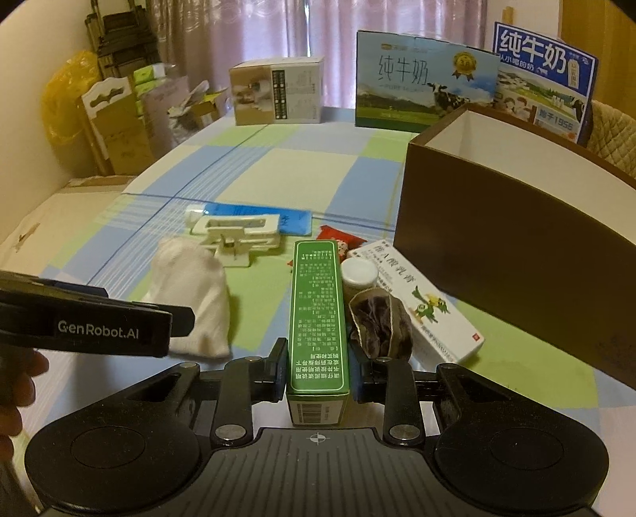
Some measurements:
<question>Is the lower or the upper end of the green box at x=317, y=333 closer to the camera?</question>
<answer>the lower end</answer>
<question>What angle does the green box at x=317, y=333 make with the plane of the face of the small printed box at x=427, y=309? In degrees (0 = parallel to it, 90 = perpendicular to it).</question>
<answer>4 degrees</answer>
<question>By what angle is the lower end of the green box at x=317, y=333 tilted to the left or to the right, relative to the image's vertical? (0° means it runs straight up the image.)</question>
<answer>1 degree to the right</answer>
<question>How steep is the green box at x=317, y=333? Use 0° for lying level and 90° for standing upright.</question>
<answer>3 degrees</answer>
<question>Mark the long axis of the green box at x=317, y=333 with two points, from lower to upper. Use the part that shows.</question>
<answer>x=319, y=425 and x=314, y=240</answer>
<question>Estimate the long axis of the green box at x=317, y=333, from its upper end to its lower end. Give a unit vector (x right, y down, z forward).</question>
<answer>x=0.02, y=0.72, z=-0.69</answer>
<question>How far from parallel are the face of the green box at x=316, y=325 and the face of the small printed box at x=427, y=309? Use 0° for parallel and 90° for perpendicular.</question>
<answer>4 degrees</answer>
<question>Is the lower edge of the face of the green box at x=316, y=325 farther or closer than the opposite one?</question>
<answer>closer</answer>
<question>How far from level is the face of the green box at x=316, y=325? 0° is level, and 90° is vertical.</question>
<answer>3 degrees</answer>
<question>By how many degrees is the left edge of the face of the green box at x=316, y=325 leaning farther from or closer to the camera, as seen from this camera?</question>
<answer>5 degrees farther from the camera</answer>
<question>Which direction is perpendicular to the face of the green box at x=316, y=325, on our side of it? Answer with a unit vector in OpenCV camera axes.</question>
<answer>x=-0.07, y=-0.69, z=-0.72</answer>
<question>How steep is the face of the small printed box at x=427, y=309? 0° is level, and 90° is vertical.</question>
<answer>2 degrees</answer>
